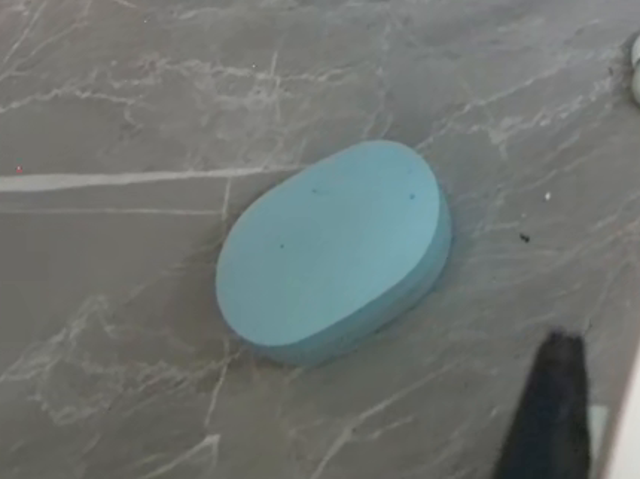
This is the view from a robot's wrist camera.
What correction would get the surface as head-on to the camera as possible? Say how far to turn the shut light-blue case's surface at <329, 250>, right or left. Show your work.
Normal (right, down, forward): [-0.31, -0.32, -0.89]
Result: turn it 19° right
